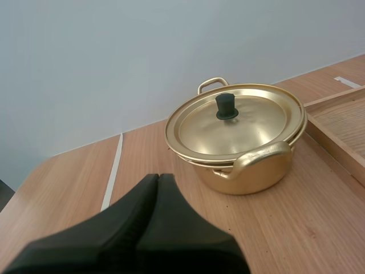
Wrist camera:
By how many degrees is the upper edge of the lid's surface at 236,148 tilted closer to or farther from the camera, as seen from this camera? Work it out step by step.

Normal (right, down, forward): (-0.30, -0.79, -0.53)
Result: Farther by 50 degrees

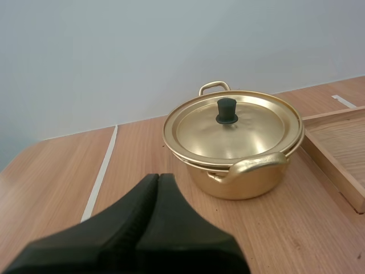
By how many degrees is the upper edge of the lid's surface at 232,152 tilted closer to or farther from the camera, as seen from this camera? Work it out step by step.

Normal (right, down, forward): (-0.19, -0.81, -0.55)
Result: Farther by 50 degrees

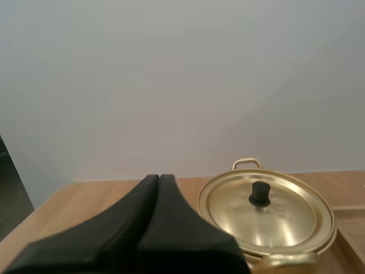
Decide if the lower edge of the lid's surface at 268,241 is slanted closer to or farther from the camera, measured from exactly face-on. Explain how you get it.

Normal (right, down, forward): (-0.08, -0.93, -0.35)
Result: Closer

